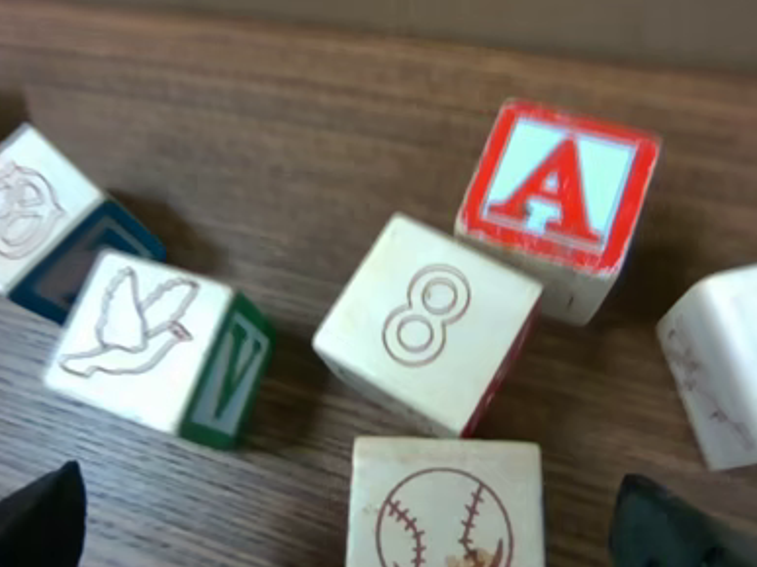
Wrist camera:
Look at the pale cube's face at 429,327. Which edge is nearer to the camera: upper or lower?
The lower edge.
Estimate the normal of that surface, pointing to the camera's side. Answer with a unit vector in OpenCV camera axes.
x=-0.14, y=-0.31, z=-0.94
